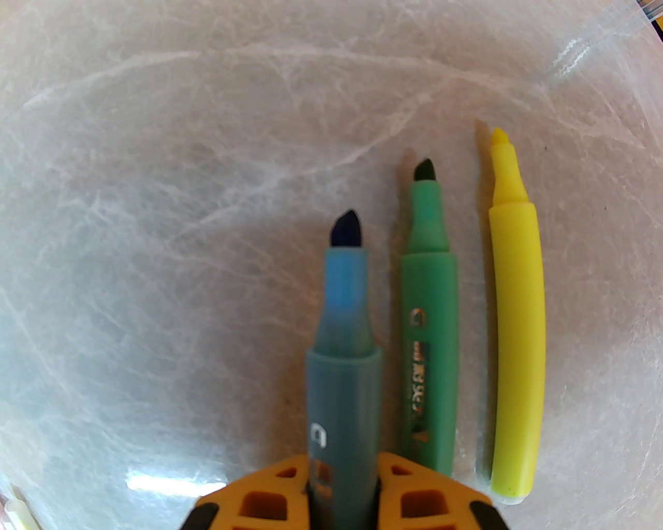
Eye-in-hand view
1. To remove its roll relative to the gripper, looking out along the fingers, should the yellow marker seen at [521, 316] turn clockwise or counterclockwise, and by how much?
turn it 4° clockwise
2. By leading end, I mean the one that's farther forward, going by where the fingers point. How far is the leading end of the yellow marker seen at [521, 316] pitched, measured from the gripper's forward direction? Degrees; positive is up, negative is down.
61
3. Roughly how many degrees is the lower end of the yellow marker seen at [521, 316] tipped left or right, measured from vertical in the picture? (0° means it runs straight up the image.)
2° right
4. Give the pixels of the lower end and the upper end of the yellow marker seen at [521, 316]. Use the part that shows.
[506, 503] and [495, 129]
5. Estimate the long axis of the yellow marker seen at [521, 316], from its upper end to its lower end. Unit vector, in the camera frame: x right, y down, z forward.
x=0.07, y=0.99, z=-0.08
